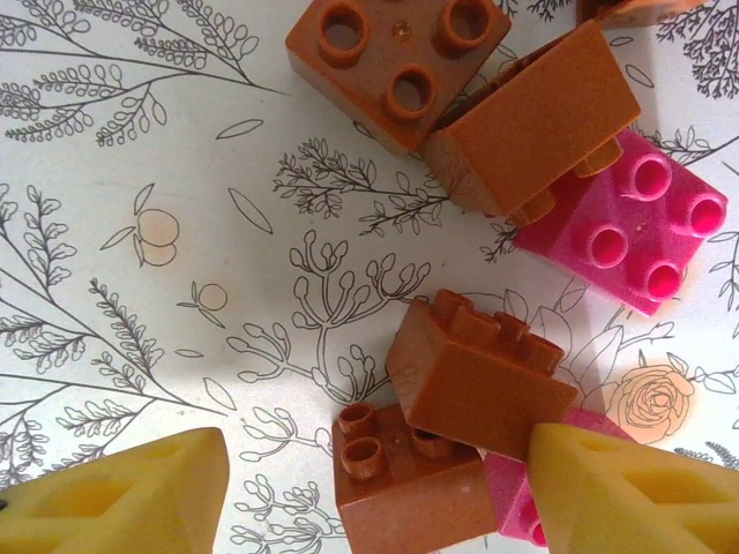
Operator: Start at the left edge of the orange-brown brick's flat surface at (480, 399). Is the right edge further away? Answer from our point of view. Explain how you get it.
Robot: Normal (right, down, forward): [0.07, 0.21, -0.98]
Result: Yes
